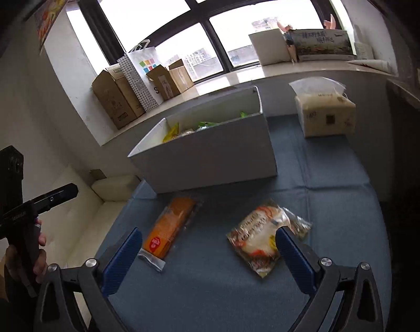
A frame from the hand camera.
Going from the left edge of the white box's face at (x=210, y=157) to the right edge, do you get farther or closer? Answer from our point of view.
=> closer
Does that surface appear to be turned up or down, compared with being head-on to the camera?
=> down
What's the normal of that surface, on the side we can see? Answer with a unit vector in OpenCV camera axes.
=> x=-0.20, y=0.63, z=-0.75
